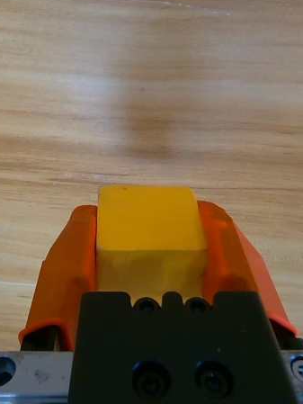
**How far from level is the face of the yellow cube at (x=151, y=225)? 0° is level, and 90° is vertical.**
80°.

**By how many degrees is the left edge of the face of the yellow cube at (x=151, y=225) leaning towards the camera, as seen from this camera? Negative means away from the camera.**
5

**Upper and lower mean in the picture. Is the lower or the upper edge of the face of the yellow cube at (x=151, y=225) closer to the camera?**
Lower.

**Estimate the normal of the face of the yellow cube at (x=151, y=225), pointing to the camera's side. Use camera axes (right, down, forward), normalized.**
[0.07, -0.72, -0.69]

